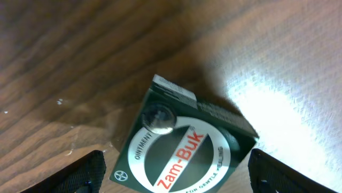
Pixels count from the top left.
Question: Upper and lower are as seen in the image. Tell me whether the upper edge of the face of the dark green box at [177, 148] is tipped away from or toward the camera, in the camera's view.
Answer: toward

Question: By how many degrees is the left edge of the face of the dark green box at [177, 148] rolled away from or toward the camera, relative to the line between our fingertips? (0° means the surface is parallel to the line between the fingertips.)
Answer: 2° away

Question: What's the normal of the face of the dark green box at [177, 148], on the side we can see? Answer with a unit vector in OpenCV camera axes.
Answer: (-0.05, 0.36, -0.93)

